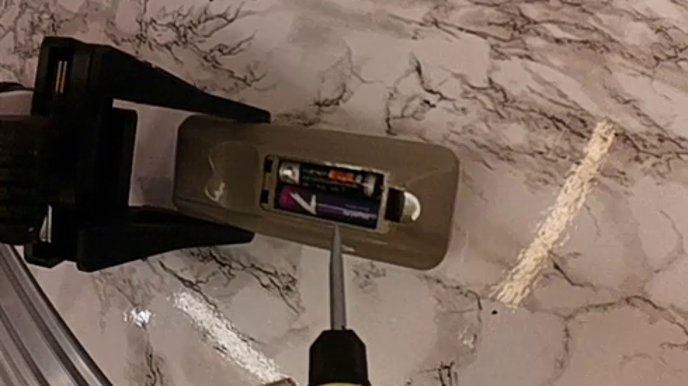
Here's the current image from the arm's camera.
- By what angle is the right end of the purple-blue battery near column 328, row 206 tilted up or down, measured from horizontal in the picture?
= Down by 11 degrees
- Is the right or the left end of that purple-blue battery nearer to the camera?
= Right
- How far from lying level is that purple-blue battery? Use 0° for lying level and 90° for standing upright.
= 0 degrees
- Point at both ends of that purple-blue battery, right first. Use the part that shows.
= column 379, row 216 and column 277, row 196
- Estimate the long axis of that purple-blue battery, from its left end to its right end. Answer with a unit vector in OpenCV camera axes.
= [0.93, 0.16, -0.34]
